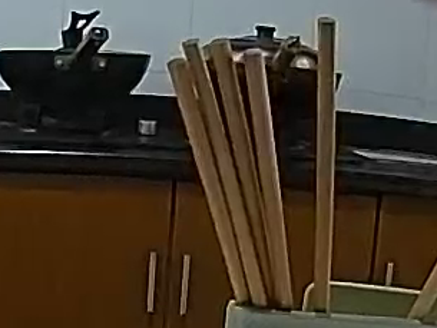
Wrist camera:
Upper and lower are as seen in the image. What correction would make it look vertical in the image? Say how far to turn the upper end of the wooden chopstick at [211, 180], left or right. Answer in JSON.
{"turn": "right", "degrees": 15}
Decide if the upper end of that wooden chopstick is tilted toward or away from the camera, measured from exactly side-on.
Toward
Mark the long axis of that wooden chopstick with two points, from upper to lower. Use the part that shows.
[177, 56] and [244, 305]
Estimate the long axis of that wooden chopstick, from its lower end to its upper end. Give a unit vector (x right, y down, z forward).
[-0.22, -0.87, -0.45]
